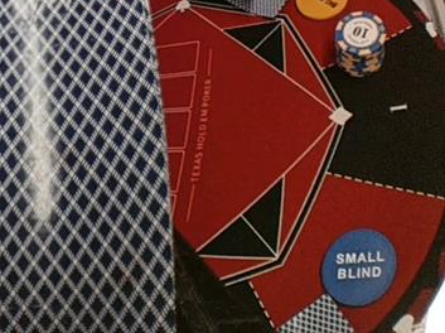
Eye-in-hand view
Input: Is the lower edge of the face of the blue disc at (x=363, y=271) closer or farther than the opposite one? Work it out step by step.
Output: Normal (right, down, forward): (-0.25, -0.44, -0.86)
Result: closer
